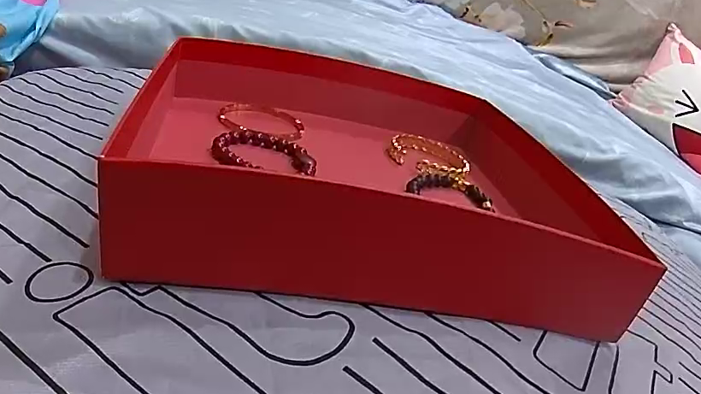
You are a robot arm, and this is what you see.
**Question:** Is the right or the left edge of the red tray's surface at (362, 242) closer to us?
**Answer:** Left.

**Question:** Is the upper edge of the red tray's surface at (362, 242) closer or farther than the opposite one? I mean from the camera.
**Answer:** Closer.

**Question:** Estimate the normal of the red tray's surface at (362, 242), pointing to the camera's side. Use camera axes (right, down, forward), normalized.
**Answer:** x=0.16, y=0.49, z=-0.86

